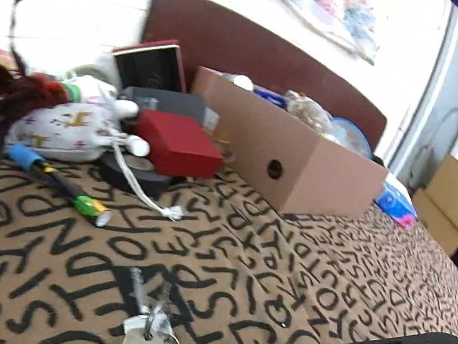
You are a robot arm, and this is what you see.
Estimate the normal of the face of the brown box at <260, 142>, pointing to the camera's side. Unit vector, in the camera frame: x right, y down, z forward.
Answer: [-0.71, -0.05, -0.71]
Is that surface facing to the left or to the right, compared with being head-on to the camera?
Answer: To the left
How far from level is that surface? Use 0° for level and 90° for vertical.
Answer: 90 degrees
